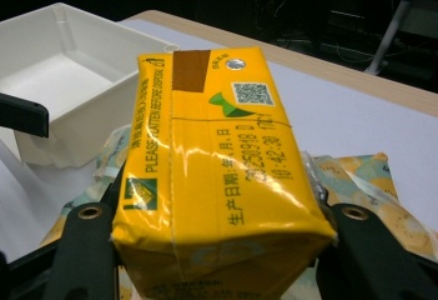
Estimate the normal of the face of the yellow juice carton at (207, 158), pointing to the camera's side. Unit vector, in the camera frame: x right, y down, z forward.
x=0.04, y=-0.62, z=-0.79
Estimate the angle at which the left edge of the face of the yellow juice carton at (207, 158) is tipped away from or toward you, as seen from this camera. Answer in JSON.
{"direction": "none", "degrees": 0}
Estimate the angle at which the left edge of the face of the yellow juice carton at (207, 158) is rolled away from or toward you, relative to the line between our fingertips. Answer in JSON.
{"direction": "away", "degrees": 4}
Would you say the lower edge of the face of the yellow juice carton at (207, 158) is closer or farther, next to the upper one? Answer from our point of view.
Closer
